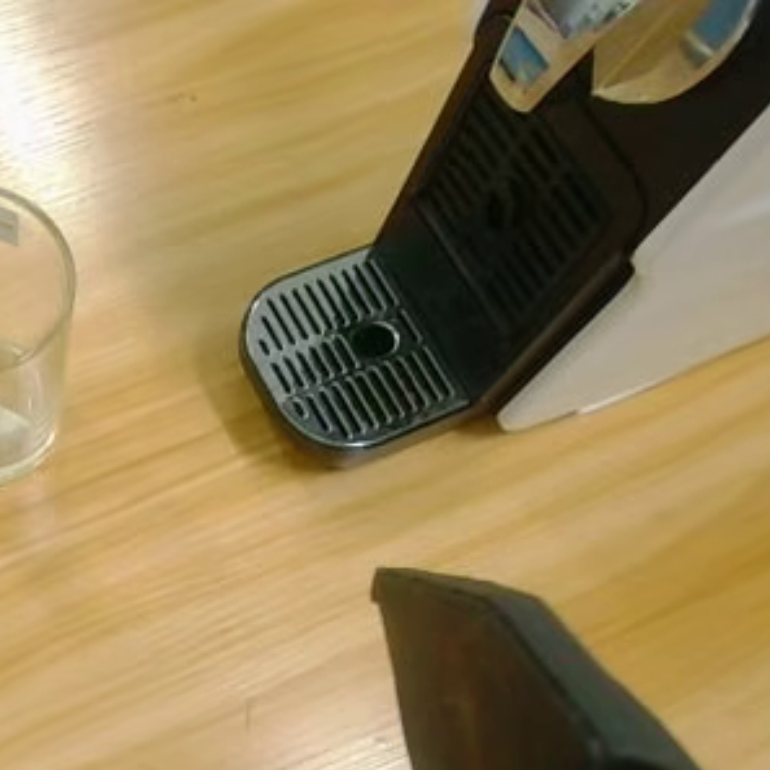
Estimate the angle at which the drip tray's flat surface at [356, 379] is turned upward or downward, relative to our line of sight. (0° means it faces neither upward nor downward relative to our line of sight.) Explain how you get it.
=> Normal (right, down, forward): [0.35, -0.50, -0.79]
Result: 32 degrees up
